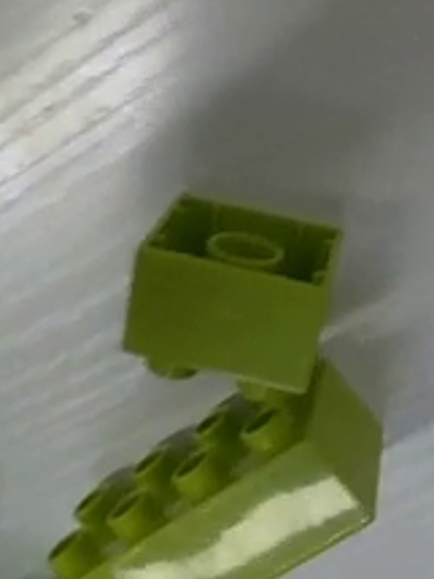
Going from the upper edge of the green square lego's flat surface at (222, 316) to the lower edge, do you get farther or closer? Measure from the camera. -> farther
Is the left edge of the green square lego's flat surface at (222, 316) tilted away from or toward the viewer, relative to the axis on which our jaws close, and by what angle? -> away by 8 deg
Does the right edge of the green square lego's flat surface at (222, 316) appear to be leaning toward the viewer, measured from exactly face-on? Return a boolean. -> true
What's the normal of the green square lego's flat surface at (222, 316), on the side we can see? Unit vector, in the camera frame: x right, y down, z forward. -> [-0.17, 0.31, -0.94]
